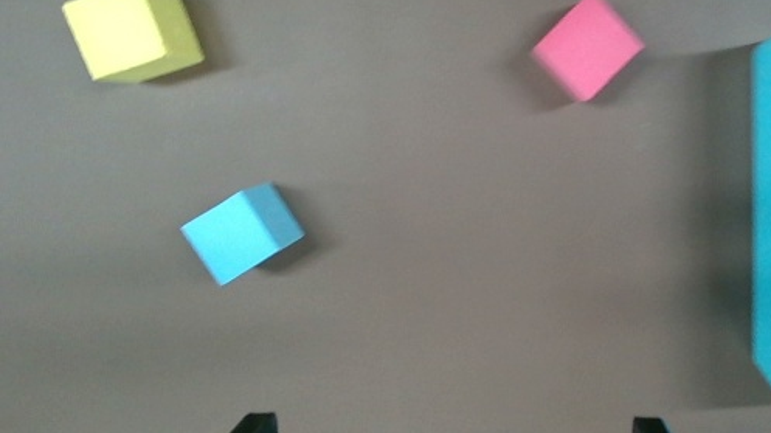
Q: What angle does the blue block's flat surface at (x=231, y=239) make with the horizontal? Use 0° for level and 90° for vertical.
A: 1°
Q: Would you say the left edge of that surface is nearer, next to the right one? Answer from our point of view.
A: no
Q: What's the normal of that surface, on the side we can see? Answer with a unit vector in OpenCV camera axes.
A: x=-0.21, y=0.17, z=-0.96
